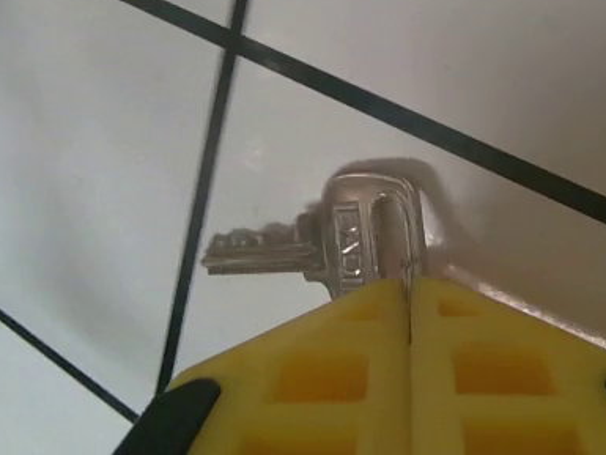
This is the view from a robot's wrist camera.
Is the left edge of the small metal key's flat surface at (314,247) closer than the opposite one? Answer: no
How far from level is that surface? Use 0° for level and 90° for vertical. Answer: 1 degree
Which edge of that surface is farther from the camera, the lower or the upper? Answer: lower
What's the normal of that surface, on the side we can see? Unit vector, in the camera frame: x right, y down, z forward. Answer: x=-0.56, y=0.37, z=-0.74
